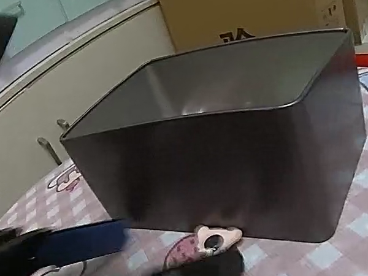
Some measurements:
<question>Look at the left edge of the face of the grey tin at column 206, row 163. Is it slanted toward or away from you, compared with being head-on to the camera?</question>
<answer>away</answer>
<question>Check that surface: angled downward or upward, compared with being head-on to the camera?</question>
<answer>down</answer>
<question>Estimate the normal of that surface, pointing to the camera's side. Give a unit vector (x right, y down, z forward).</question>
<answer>[-0.48, 0.57, -0.67]</answer>
